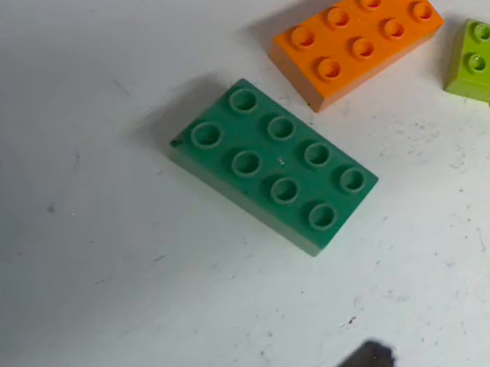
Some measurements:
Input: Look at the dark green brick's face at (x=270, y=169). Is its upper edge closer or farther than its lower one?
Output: Farther
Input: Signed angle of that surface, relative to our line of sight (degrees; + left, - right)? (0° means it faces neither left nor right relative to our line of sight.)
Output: -5
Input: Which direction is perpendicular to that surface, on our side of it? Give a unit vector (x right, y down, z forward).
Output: [0.06, -0.23, -0.97]
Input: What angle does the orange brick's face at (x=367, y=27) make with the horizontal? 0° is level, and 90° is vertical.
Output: 2°
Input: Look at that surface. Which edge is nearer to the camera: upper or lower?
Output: The lower edge
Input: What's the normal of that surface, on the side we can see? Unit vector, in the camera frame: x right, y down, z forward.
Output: [0.06, -0.20, -0.98]
